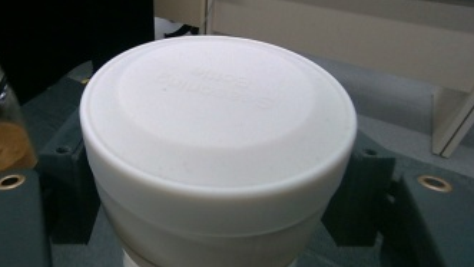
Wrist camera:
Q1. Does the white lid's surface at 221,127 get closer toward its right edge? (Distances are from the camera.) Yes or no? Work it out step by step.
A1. Normal (right, down, forward): (0.13, -0.71, -0.69)
Result: No.

